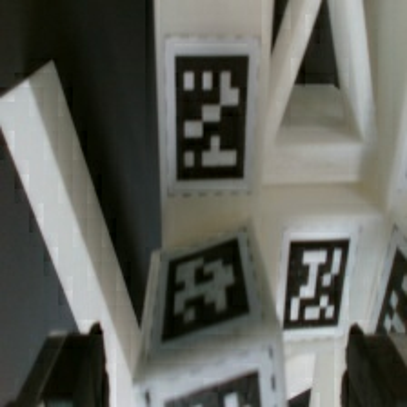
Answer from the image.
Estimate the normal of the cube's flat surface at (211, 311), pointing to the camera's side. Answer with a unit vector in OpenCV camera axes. (-0.19, -0.90, -0.39)
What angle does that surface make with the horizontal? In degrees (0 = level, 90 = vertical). 87°.
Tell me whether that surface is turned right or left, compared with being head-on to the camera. Left.
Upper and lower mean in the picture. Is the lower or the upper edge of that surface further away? Upper.
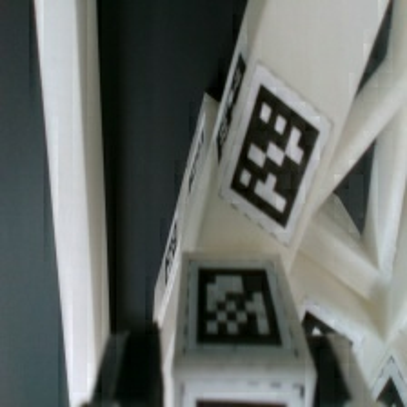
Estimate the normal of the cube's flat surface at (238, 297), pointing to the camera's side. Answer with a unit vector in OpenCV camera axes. (-0.01, -0.92, -0.39)
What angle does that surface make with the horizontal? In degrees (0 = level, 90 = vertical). 89°.
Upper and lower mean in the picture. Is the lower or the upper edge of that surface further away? Upper.
